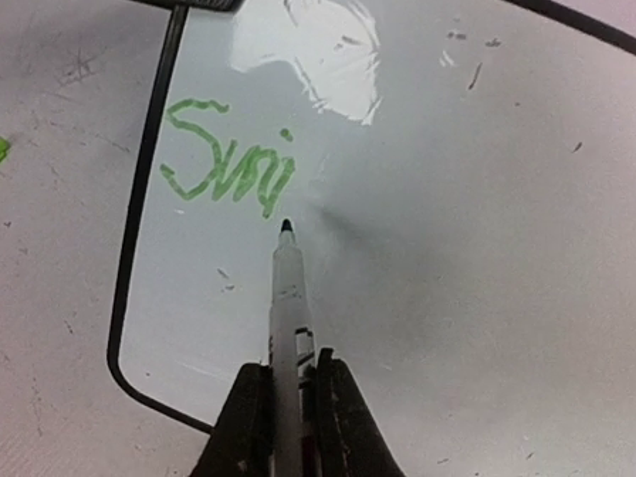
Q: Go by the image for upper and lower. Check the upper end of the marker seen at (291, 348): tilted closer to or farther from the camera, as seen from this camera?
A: Farther
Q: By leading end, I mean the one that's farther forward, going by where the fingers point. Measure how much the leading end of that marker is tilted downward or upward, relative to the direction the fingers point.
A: 6 degrees down
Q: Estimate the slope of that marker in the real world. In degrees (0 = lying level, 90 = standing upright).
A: 26 degrees
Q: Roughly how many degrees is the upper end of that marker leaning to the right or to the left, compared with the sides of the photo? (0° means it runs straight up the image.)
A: 1 degree left
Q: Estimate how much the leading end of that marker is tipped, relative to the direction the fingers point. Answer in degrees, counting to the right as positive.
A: 0
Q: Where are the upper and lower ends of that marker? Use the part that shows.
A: (289, 220) and (294, 476)
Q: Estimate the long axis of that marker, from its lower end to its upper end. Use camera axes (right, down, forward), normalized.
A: (-0.06, -0.53, 0.85)
